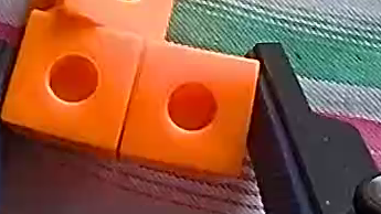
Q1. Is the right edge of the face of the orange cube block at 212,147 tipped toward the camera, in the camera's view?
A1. No.

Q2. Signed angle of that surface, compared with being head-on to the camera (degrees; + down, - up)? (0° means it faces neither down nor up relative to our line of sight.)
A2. -4

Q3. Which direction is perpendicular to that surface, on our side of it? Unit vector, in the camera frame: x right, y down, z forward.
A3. (0.11, -0.12, -0.99)

